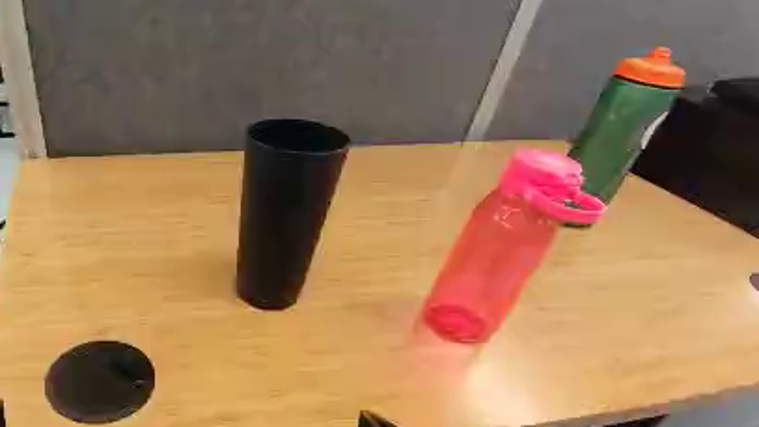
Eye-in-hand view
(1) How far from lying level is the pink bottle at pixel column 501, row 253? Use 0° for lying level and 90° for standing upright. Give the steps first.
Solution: Ends: lower column 445, row 338; upper column 565, row 156
Axis, upper to lower (right, down, forward): x=-0.31, y=0.86, z=0.41
Up: x=0.24, y=-0.88, z=-0.41
Result: 86°
